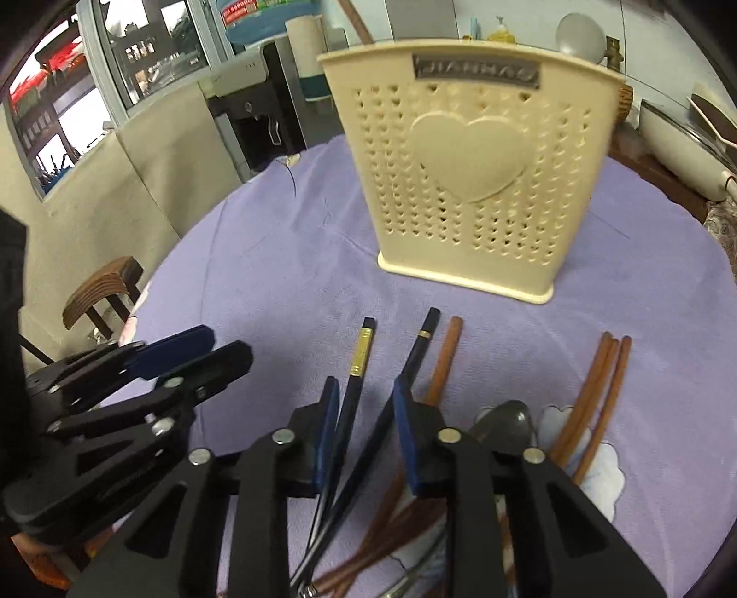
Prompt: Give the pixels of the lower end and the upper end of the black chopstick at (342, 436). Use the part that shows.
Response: (313, 551) and (370, 317)

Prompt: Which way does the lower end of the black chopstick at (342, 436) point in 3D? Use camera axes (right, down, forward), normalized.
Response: (-0.20, 0.80, -0.56)

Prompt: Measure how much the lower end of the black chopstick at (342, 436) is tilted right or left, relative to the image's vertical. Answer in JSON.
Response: {"direction": "left", "degrees": 14}

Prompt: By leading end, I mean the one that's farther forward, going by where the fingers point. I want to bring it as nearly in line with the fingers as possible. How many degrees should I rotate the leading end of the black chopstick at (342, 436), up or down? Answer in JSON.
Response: {"turn": "down", "degrees": 43}

